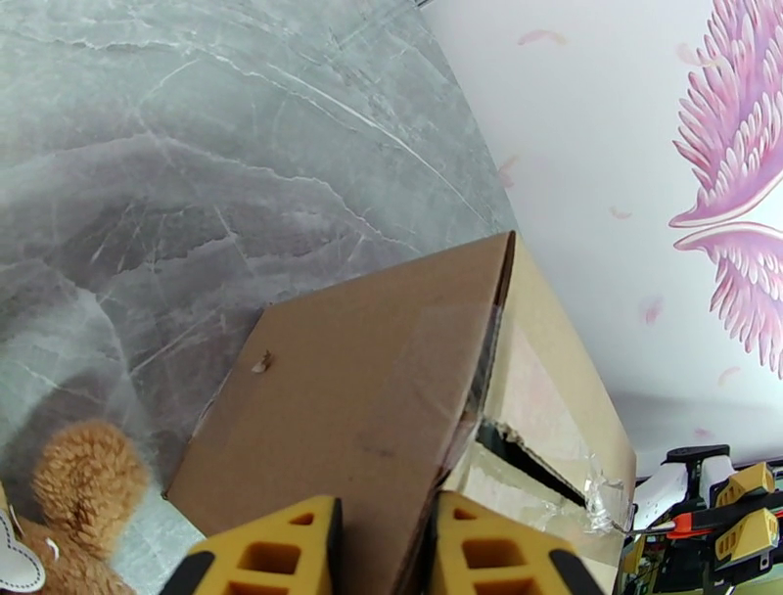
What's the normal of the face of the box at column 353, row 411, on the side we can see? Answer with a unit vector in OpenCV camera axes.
x=-0.63, y=-0.63, z=-0.45
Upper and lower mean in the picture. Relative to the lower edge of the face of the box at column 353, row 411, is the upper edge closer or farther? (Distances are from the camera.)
farther
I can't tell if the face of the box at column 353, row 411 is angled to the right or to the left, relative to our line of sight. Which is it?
left
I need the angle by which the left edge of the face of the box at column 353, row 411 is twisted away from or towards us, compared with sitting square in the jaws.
41 deg away
